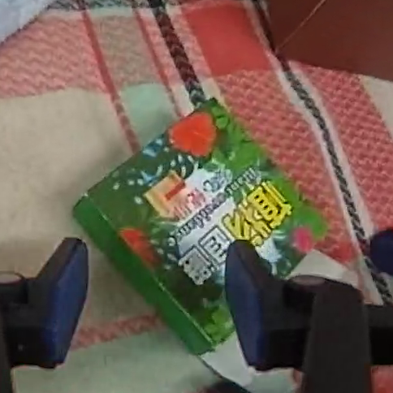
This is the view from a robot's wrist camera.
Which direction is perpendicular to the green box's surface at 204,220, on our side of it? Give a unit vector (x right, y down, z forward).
x=0.37, y=-0.33, z=-0.87

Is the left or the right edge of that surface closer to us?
Left.

